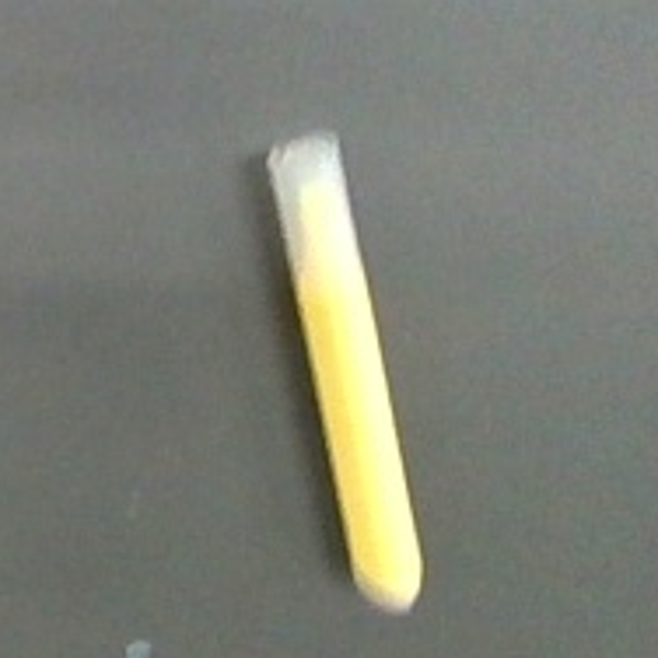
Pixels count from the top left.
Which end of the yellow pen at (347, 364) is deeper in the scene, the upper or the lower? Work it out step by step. Ends: upper (300, 136); lower (397, 610)
Axis, lower to upper (right, down, forward): [-0.13, -0.86, -0.50]
Result: The lower end.
